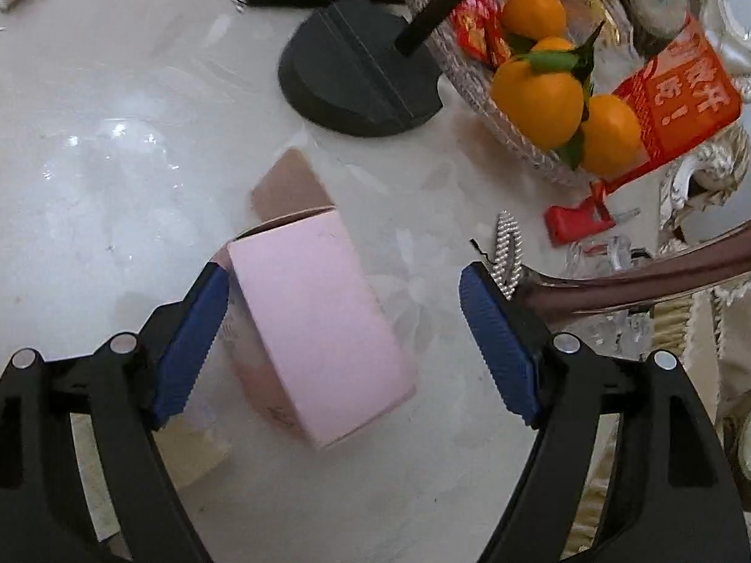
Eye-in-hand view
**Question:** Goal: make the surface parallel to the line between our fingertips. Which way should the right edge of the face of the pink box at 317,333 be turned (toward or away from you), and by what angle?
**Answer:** turn it toward me by 26°

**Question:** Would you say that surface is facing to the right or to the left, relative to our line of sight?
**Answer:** right

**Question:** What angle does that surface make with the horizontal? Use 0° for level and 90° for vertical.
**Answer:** 1°

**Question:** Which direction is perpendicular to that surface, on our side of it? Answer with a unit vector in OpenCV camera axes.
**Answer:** (0.51, -0.14, -0.85)

